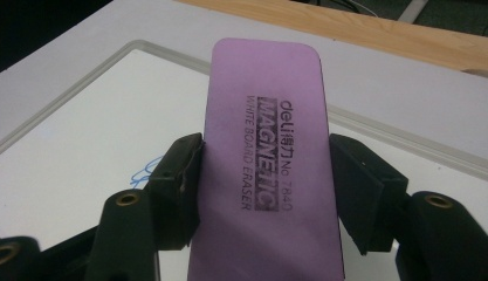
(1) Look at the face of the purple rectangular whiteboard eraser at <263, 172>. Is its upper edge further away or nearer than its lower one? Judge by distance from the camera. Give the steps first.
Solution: Normal (right, down, forward): [0.03, -0.38, -0.93]
Result: further away
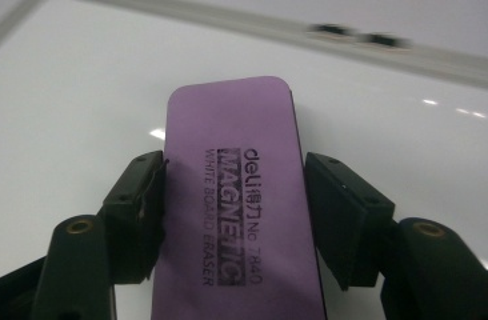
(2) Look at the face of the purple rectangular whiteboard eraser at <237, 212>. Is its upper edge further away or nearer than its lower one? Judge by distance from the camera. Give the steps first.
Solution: Normal (right, down, forward): [-0.04, -0.39, -0.92]
Result: further away
